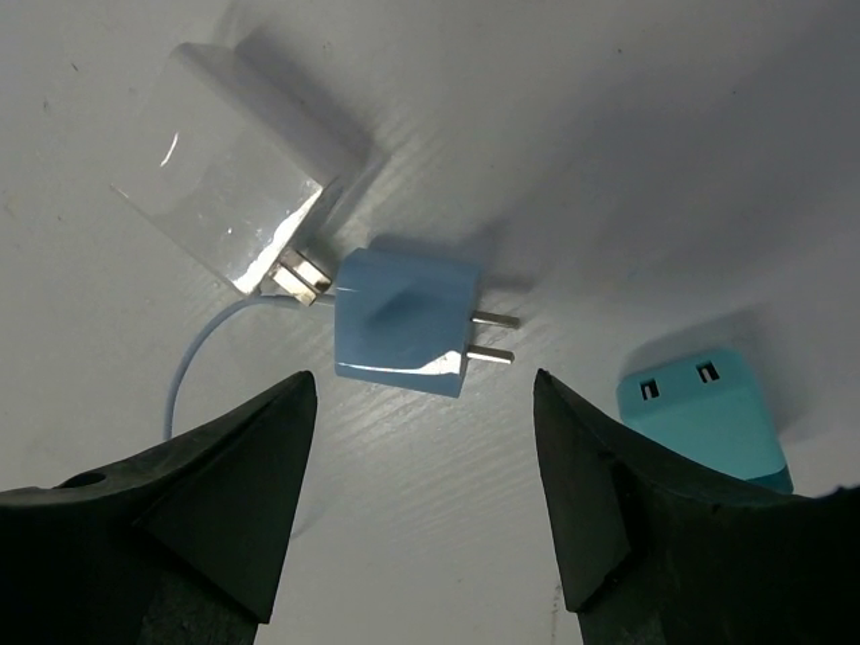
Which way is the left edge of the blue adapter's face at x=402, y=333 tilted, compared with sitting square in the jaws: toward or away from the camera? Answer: Away.
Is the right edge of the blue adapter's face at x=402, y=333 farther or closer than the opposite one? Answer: Closer.
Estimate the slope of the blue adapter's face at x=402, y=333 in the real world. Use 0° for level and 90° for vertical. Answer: 1 degree.
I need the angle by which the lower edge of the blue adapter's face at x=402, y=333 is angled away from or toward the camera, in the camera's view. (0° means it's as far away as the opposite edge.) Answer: 25 degrees away.
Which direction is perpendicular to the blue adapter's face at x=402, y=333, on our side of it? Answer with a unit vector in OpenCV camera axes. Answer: (-0.21, 0.39, -0.90)
